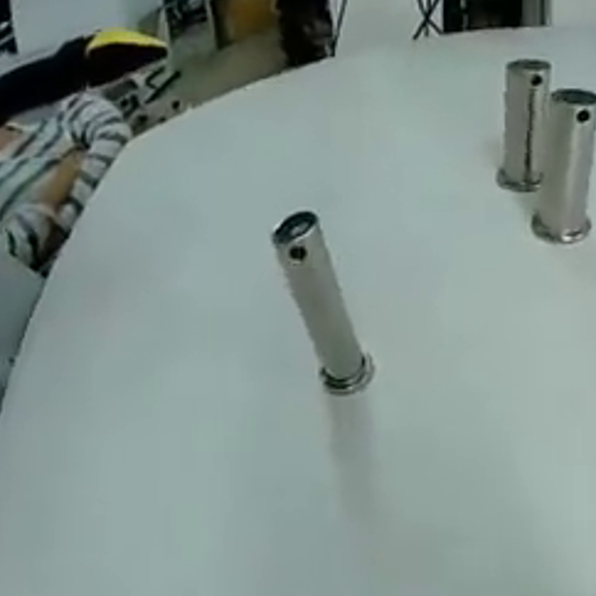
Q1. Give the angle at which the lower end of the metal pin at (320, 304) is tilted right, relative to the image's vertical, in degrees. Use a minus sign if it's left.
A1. 20

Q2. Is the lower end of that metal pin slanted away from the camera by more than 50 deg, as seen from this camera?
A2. no

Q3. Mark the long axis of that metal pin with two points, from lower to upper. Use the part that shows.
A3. (354, 392) and (290, 215)

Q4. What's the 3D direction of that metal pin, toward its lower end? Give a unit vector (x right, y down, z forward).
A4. x=0.32, y=0.73, z=0.60

